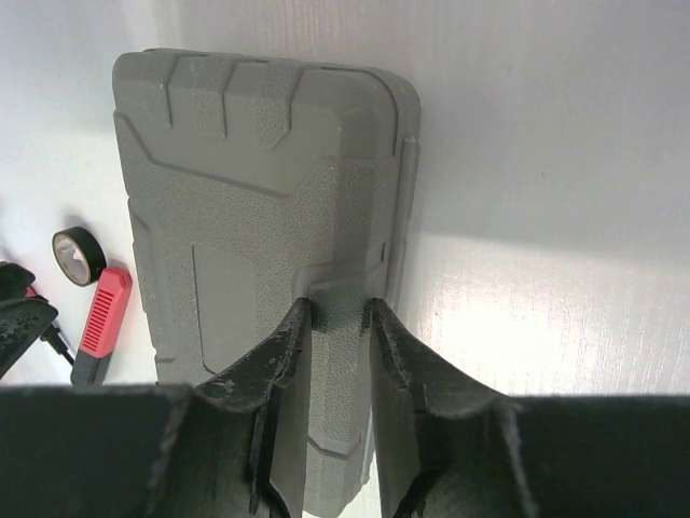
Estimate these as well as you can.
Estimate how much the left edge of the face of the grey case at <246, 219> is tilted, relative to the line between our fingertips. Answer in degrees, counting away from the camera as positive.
29
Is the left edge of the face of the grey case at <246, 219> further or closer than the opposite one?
further
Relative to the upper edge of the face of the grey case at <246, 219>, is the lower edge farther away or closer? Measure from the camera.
farther away
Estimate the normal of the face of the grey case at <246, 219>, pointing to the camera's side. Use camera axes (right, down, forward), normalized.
[-0.48, 0.37, -0.79]
